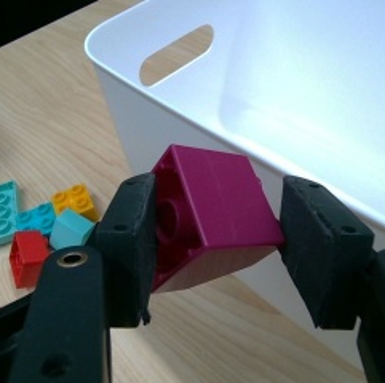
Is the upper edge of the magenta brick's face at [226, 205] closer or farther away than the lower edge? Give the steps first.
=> Normal (right, down, forward): x=0.40, y=-0.52, z=-0.76
Result: farther away
